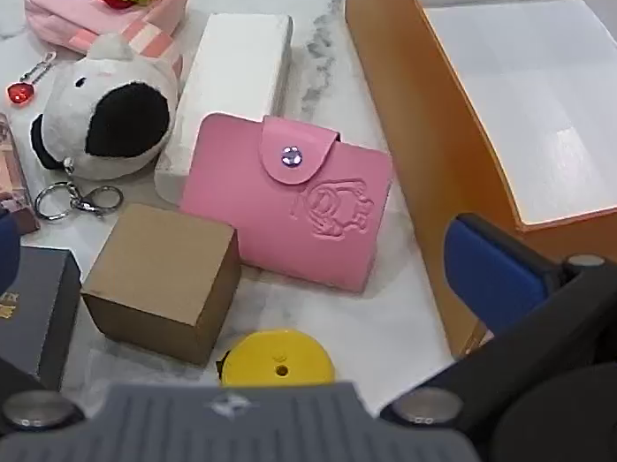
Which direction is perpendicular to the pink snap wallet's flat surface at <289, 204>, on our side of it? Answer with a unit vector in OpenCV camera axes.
(-0.08, 0.12, -0.99)
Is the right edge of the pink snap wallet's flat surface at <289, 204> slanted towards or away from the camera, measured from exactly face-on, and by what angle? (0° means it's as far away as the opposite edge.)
towards the camera by 6°
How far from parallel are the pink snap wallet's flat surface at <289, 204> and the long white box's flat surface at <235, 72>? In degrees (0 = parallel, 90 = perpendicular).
42°
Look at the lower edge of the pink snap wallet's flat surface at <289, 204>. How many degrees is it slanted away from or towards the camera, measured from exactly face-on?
away from the camera by 5°
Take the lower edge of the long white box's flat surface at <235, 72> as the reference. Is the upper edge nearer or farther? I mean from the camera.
farther
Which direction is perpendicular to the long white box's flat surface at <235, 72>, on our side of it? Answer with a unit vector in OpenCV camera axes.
(0.01, -0.57, -0.82)
